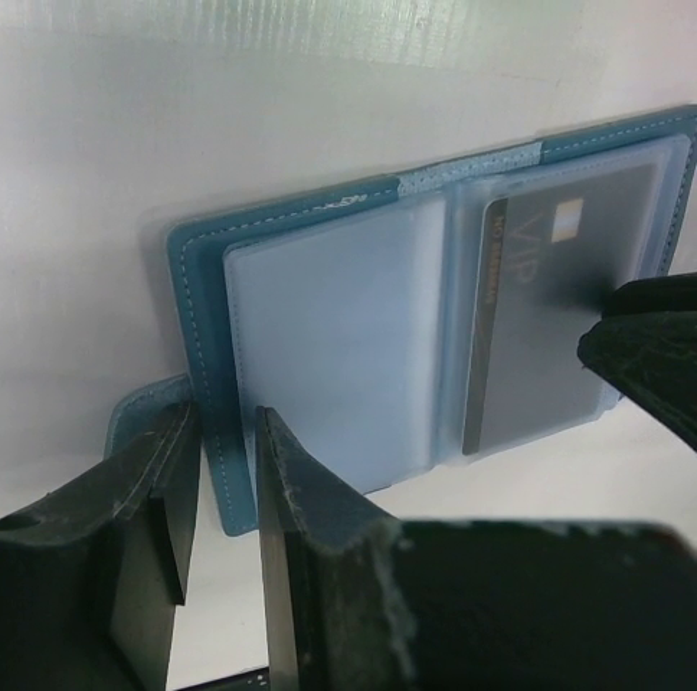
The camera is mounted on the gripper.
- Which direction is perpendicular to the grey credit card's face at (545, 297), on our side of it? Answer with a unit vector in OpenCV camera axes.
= [0.45, 0.46, -0.77]
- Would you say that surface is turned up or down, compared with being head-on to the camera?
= Down.
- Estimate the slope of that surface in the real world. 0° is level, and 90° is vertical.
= 1°.
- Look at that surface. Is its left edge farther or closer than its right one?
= Closer.
